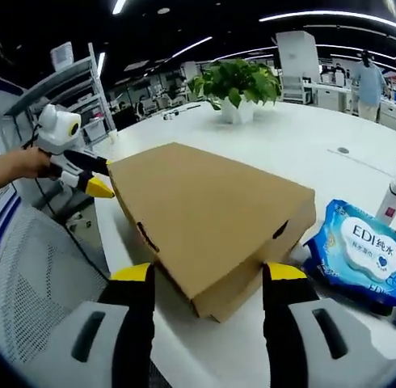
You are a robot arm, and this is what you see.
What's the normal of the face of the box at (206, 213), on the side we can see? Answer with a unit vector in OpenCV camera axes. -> [-0.14, -0.84, -0.53]
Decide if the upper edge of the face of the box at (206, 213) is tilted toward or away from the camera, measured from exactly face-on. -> Away
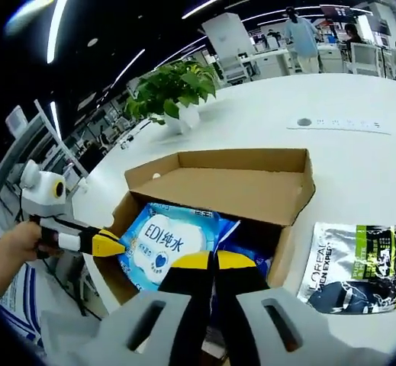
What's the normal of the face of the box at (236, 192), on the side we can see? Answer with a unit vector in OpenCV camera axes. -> [-0.19, -0.93, -0.31]
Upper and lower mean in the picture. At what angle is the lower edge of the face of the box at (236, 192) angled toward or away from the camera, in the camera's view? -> Toward by 66 degrees
